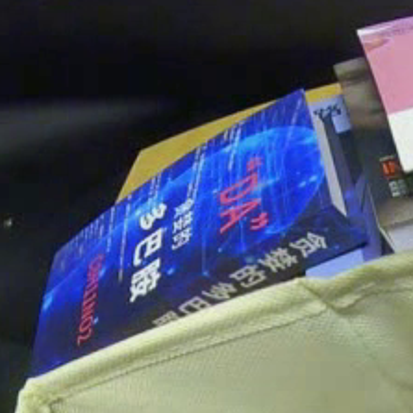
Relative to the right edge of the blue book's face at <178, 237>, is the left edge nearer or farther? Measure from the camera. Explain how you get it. Normal (right, down, forward): x=-0.69, y=-0.56, z=-0.45
Result: farther
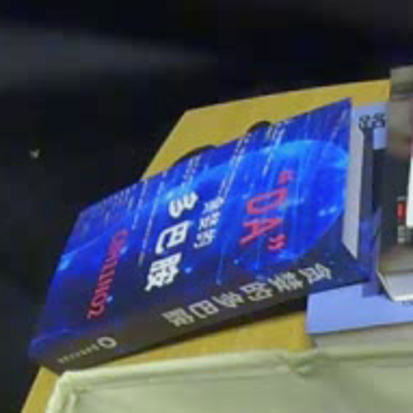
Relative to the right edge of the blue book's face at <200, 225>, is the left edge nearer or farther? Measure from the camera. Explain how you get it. Normal (right, down, forward): x=-0.60, y=-0.64, z=-0.48
Result: farther
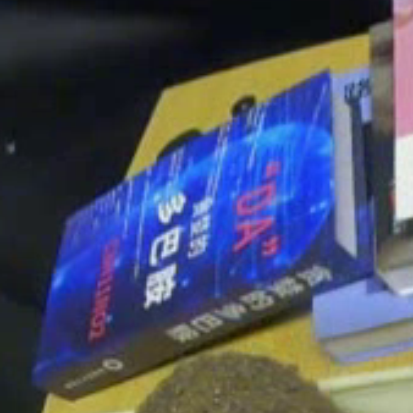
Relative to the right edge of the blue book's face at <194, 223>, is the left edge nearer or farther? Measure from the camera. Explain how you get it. Normal (right, down, forward): x=-0.69, y=-0.53, z=-0.50
Result: farther
